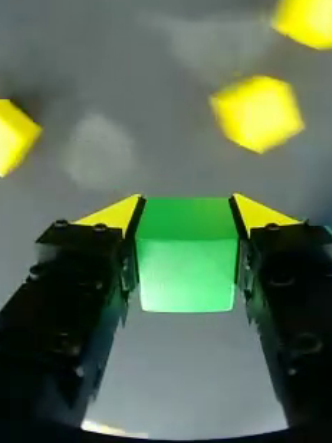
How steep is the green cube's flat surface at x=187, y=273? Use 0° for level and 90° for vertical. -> 7 deg
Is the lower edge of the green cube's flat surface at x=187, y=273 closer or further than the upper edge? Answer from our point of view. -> Further
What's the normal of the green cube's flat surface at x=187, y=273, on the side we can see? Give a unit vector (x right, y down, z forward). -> (-0.06, 0.51, -0.86)
